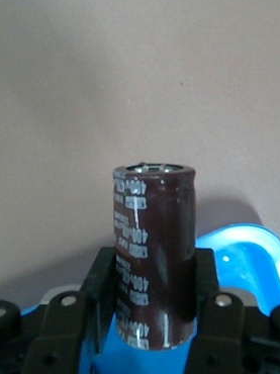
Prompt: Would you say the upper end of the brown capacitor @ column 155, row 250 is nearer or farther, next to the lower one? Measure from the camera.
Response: nearer

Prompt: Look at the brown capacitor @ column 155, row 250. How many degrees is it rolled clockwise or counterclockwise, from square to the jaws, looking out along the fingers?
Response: clockwise by 2°

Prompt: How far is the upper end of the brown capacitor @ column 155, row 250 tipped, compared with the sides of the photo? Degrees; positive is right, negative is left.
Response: 0

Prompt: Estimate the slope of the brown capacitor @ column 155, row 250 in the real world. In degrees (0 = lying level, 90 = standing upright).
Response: 3°

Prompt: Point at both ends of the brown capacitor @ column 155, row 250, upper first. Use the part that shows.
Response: column 156, row 163 and column 155, row 349

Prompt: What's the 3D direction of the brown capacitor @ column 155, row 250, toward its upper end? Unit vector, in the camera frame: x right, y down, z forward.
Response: [-0.01, -0.97, -0.22]

